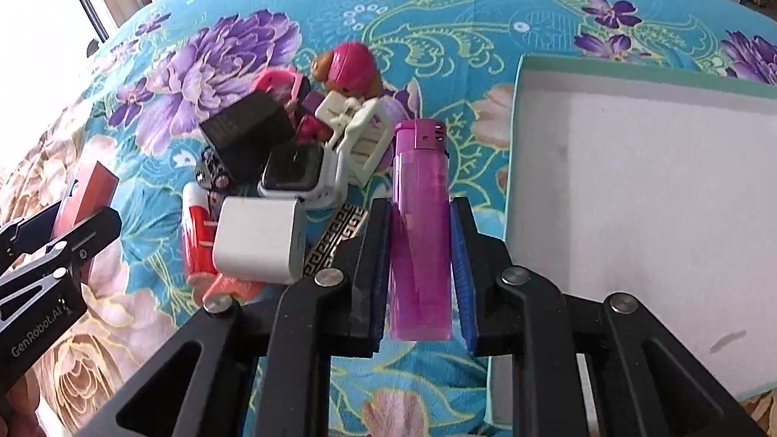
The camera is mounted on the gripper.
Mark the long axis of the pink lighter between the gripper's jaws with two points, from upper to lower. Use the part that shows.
(x=422, y=119) and (x=419, y=340)

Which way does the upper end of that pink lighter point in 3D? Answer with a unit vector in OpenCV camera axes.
[0.05, -0.97, 0.24]

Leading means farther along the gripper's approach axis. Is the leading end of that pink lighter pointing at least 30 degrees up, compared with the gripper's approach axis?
yes

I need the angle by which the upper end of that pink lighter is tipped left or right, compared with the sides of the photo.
1 degree right

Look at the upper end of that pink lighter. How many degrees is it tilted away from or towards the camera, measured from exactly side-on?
13 degrees away

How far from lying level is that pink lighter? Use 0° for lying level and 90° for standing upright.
11 degrees

